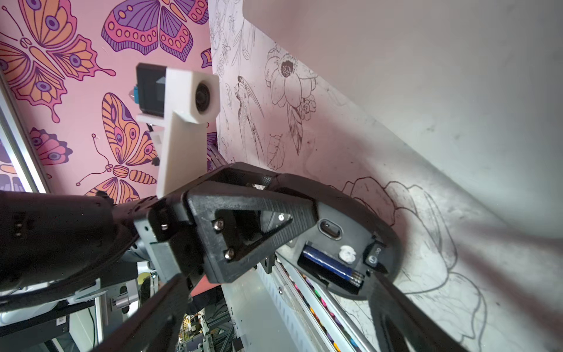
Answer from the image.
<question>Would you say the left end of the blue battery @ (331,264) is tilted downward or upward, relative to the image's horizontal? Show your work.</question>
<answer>Ends: left (303,249); right (362,282)
Result: up</answer>
